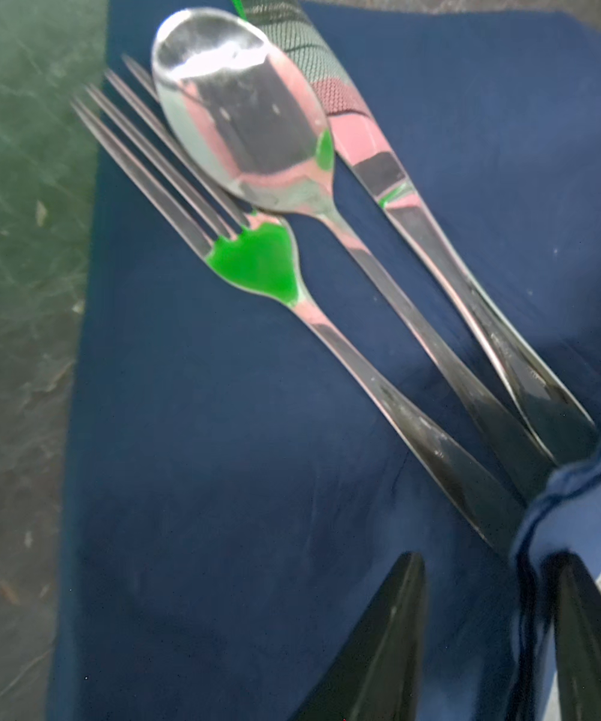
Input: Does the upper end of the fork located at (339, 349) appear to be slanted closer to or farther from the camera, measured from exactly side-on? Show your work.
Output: Ends: upper (82, 86); lower (521, 536)
Axis, lower to upper (right, down, forward): [-0.68, -0.70, 0.21]
Result: Farther from the camera
